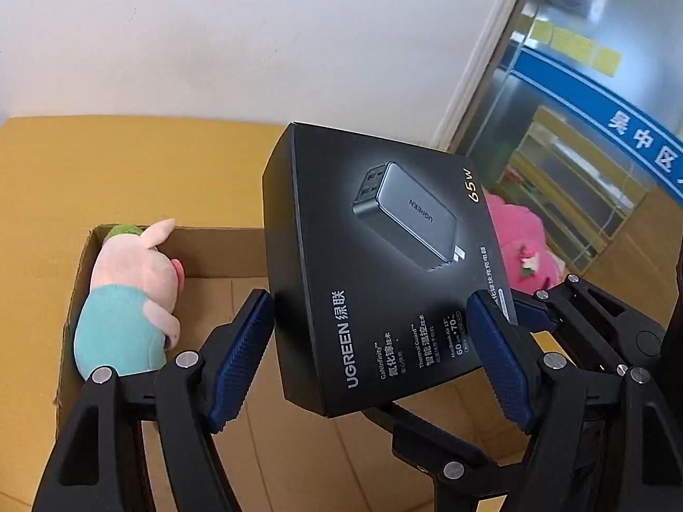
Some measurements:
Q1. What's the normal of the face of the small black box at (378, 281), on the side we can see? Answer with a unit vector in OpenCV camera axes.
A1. (0.44, -0.26, -0.86)

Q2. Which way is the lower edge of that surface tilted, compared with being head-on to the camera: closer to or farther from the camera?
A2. closer

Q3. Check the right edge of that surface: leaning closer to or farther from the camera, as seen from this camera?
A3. farther

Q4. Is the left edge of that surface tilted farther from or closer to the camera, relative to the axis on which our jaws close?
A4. closer

